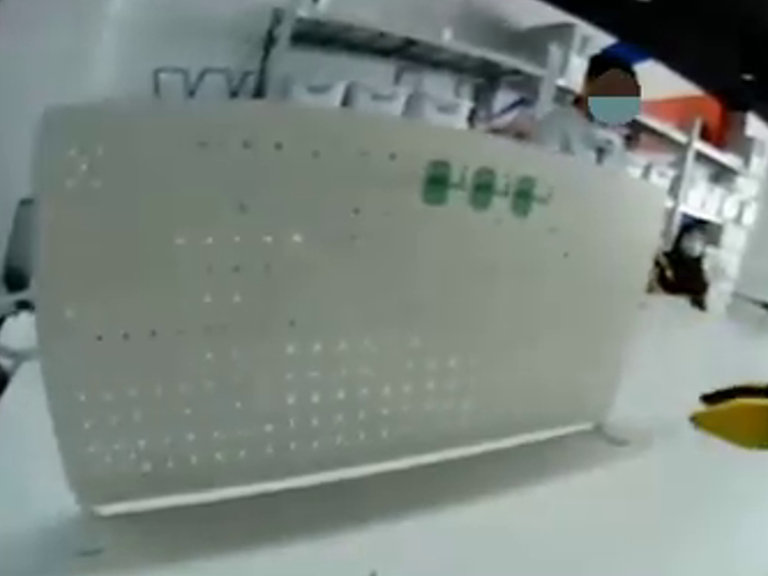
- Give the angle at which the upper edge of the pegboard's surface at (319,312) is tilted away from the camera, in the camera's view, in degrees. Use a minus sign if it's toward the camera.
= -18
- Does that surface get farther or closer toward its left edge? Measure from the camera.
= closer
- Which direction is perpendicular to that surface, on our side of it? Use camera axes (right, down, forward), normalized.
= x=0.36, y=0.26, z=-0.90
